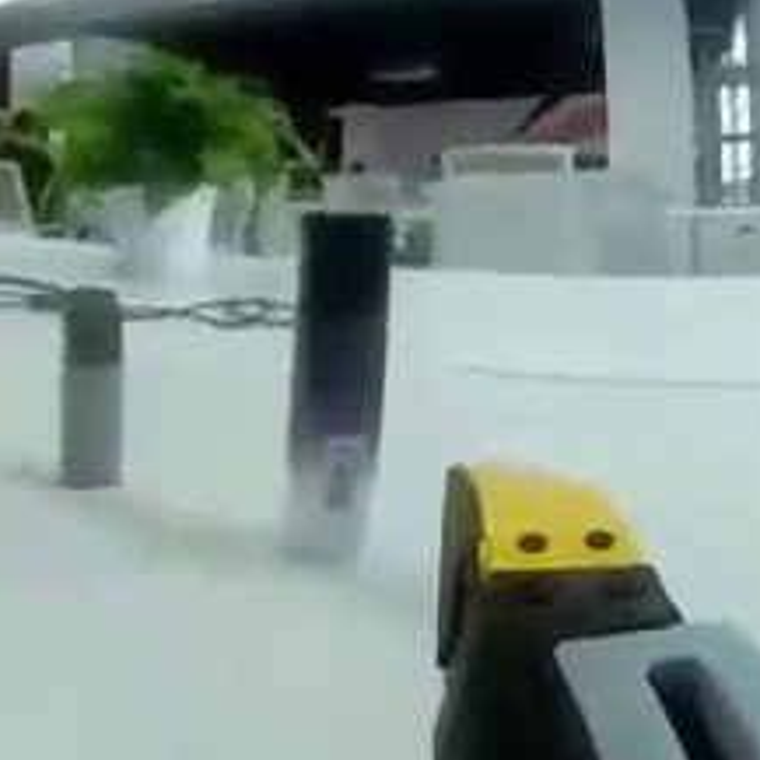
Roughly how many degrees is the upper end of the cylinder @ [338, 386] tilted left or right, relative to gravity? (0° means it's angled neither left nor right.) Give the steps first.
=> Ends: upper [344, 212]; lower [324, 559]
Axis, lower to upper (right, down, forward): (0.04, -0.96, -0.28)
Up: (0.05, -0.97, -0.25)
Result: Left by 1°.
